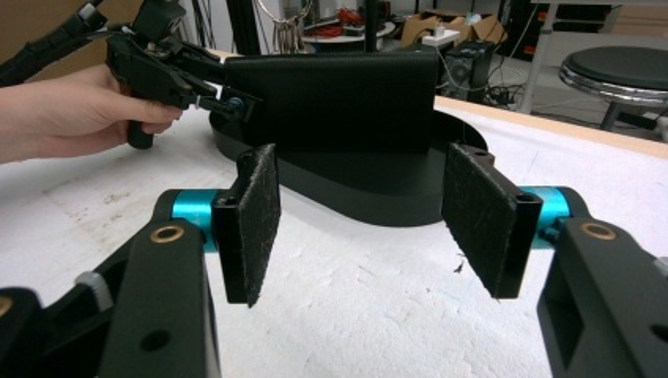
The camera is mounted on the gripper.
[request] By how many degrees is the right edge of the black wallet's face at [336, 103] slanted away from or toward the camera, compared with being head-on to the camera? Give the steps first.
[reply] Normal (right, down, forward): (-0.13, 0.57, -0.81)
Result: 8° toward.
